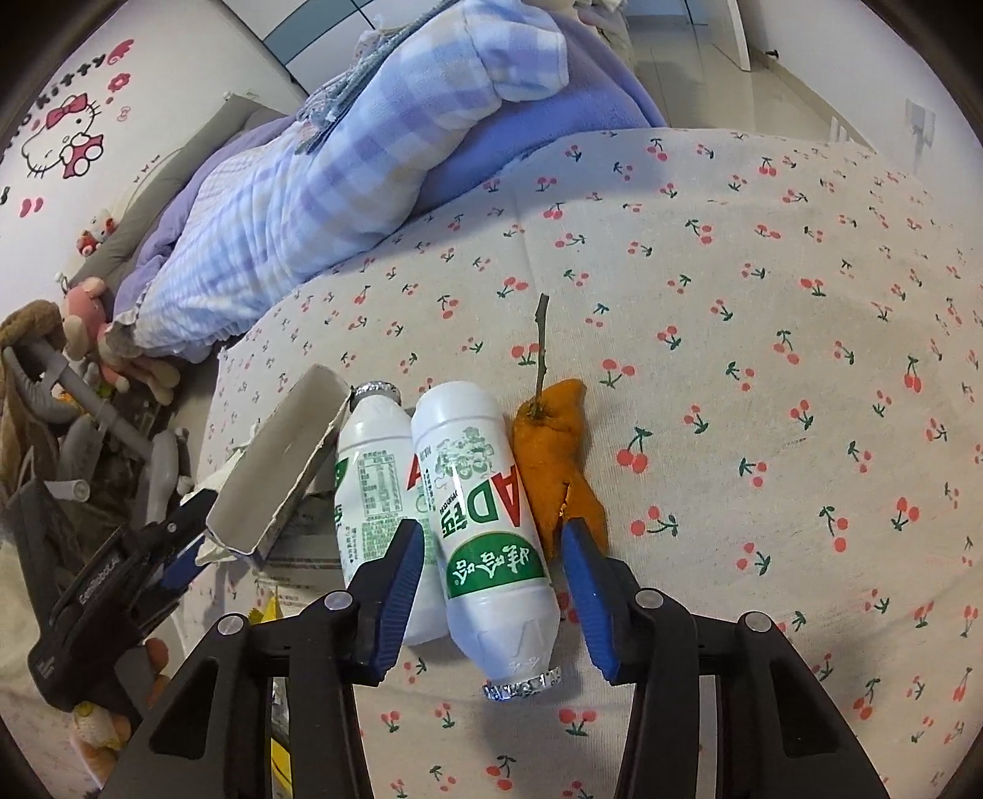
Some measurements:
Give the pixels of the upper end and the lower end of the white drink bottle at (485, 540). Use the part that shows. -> (451, 381) and (521, 696)
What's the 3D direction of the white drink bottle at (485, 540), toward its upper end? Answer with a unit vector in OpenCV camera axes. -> x=-0.21, y=-0.82, z=0.54
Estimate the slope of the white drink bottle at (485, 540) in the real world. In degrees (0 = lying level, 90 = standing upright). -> 0 deg
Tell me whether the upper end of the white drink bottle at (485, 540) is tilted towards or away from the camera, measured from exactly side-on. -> away from the camera
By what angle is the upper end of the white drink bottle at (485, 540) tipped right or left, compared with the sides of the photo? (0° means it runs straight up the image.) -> 13 deg left
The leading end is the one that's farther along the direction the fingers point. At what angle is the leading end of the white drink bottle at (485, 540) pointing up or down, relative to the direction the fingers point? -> 47 deg up
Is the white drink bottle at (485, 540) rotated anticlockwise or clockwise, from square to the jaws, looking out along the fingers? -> anticlockwise
